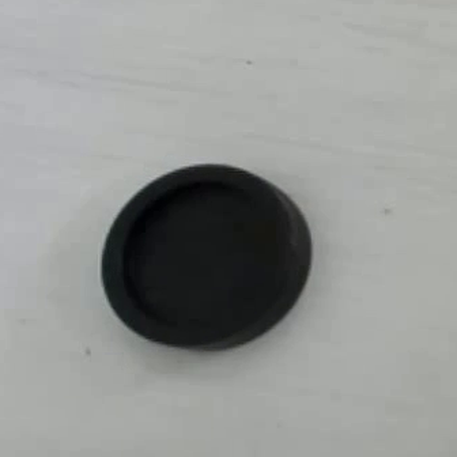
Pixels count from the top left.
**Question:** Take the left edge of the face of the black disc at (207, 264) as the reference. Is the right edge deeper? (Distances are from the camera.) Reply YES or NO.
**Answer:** NO

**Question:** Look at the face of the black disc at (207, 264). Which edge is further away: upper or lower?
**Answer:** The upper edge

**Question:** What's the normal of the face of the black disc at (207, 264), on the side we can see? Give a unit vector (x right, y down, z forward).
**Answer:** (-0.44, -0.23, -0.87)

